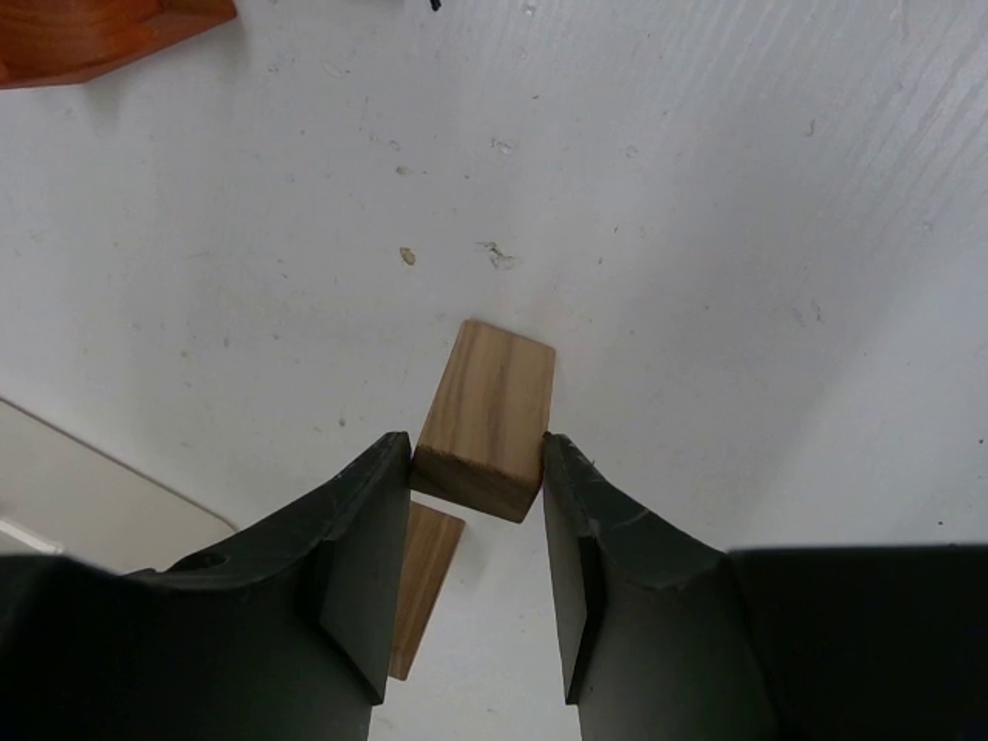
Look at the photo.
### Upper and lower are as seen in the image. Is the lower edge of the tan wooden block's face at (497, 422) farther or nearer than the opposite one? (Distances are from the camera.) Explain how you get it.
Normal (right, down, forward): [0.25, -0.76, -0.60]
Result: nearer

